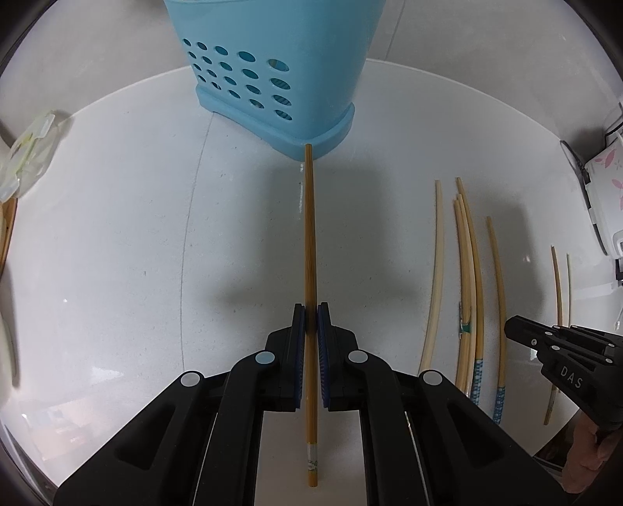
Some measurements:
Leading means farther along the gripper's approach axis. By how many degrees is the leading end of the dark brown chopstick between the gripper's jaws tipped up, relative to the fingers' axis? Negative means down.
63
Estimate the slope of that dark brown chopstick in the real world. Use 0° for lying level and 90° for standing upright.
1°
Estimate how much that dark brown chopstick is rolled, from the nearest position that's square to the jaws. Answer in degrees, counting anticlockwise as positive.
1
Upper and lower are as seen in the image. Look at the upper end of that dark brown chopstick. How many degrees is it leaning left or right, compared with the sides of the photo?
1° left
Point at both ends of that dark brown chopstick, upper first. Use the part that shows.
(308,143) and (312,487)
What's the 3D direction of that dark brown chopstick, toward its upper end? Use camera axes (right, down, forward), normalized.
x=-0.01, y=-0.98, z=0.22
